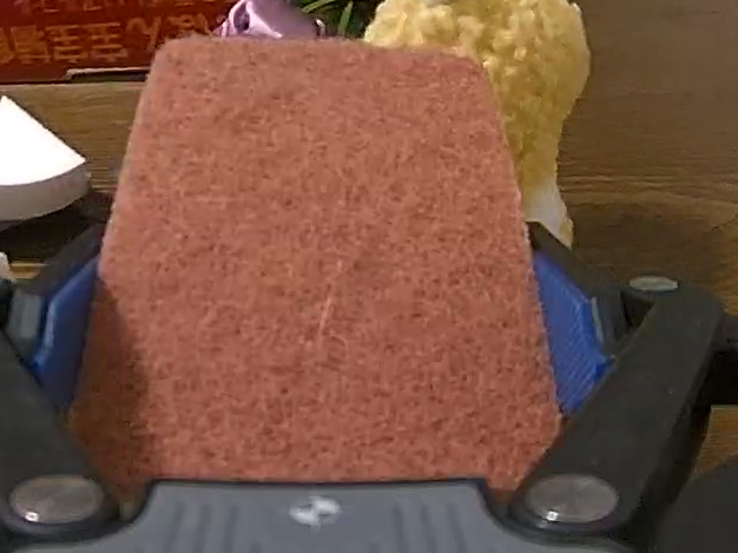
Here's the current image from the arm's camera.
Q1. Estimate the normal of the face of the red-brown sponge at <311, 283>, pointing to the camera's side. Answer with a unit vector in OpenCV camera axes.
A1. x=0.09, y=-0.60, z=-0.80

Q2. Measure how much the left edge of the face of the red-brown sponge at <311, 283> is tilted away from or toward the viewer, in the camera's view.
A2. 3° toward the viewer

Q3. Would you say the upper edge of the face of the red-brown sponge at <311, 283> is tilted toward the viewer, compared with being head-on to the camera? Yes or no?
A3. No

